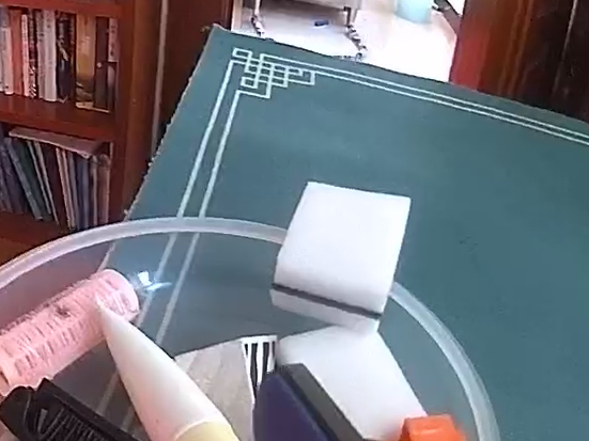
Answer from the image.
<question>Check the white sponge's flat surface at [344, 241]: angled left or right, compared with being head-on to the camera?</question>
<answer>Right</answer>
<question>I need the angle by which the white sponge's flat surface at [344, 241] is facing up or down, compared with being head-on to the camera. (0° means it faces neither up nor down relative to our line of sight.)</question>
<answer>Up by 34°</answer>
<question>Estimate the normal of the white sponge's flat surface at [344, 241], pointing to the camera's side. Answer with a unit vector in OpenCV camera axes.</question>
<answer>x=0.17, y=-0.58, z=-0.80</answer>
